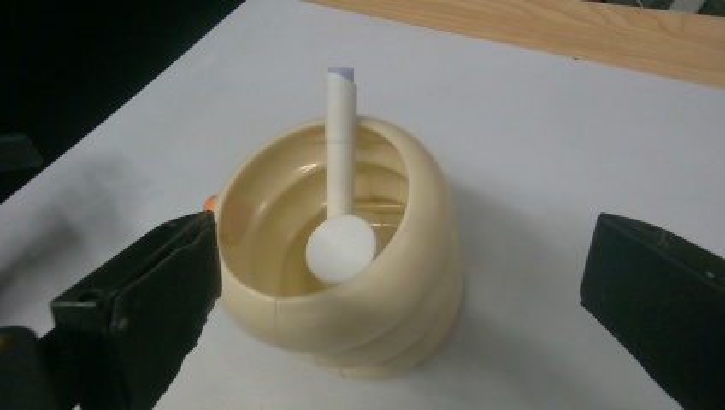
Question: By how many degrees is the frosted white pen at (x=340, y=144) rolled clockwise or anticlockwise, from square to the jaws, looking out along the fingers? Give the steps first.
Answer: Ends: upper (x=341, y=67); lower (x=339, y=217)
Axis, lower to upper (right, down, forward): x=0.03, y=-0.95, z=-0.30
Fingers: x=-0.01, y=-0.31, z=0.95
Result: 1° clockwise.

